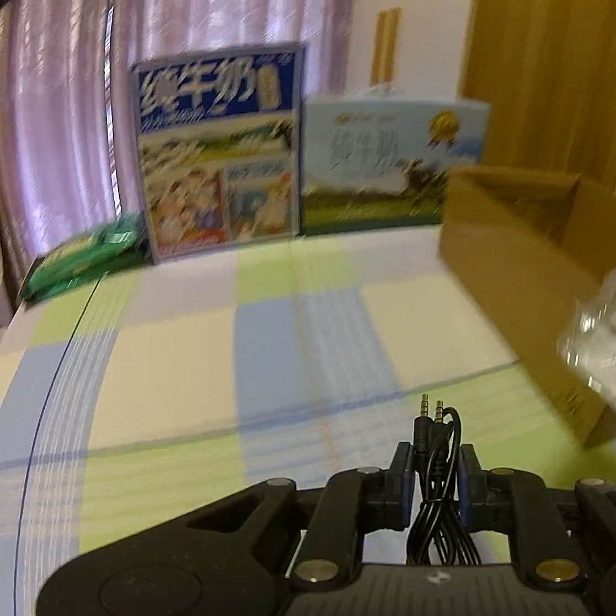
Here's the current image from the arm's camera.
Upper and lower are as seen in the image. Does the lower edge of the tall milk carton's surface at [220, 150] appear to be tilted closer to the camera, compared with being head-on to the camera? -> No
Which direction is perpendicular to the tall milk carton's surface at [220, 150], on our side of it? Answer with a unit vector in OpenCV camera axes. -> (0.20, 0.54, -0.82)
